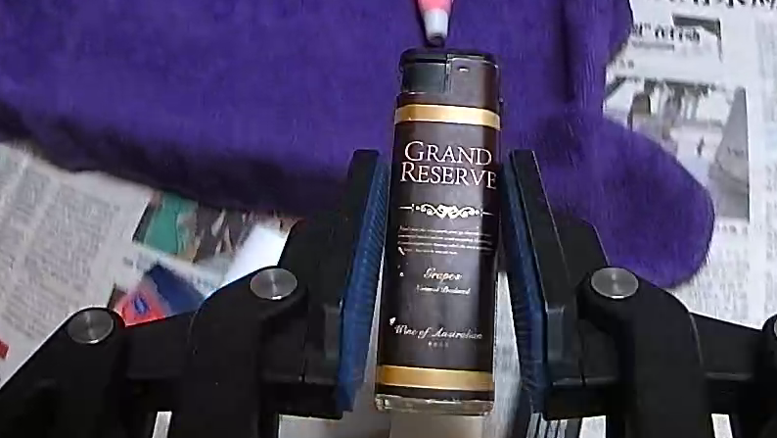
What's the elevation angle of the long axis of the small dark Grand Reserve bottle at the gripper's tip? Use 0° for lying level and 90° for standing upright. 9°.
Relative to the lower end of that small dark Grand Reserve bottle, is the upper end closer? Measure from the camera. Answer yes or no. No.
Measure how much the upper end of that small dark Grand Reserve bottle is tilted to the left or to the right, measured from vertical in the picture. 3° right.
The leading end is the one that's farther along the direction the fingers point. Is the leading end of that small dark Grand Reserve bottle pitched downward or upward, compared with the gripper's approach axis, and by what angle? 44° up.
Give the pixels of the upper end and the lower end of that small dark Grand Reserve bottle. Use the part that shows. <451, 49> and <433, 413>
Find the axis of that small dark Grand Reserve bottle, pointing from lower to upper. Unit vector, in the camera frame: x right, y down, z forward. x=0.08, y=-0.98, z=0.20
